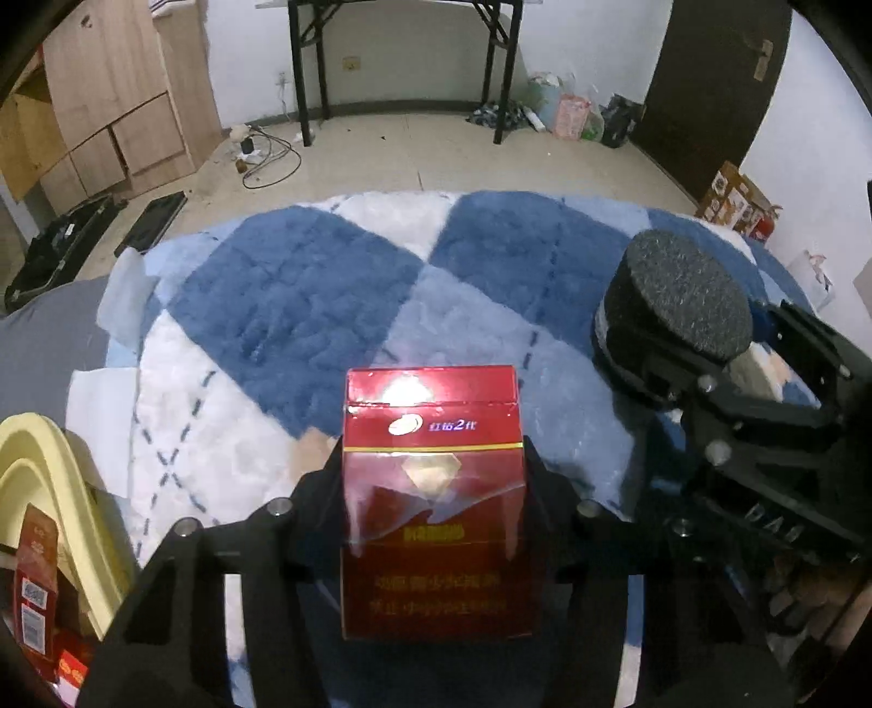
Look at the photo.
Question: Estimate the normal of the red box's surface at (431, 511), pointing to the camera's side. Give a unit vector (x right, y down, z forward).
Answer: (-0.01, -0.44, -0.90)

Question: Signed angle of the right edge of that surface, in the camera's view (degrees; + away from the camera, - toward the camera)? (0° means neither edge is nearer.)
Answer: -1

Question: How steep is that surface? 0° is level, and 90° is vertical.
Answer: 4 degrees.

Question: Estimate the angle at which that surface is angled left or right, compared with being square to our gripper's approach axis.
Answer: 2 degrees left.

